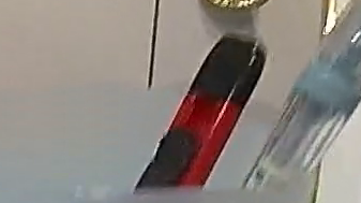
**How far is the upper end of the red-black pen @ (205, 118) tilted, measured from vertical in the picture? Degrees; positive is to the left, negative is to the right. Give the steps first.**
Ends: upper (251, 39); lower (161, 200)
Result: -29

